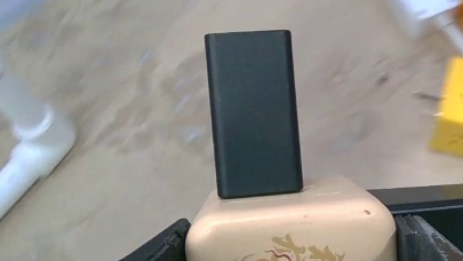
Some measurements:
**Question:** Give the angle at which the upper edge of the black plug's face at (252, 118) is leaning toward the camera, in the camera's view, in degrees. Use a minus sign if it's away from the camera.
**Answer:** -1

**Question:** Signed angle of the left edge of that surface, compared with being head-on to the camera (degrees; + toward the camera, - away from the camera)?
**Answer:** -2

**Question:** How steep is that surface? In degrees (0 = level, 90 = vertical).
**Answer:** 29°

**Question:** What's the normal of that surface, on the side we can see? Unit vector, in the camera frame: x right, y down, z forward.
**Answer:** (-0.07, 0.00, -1.00)

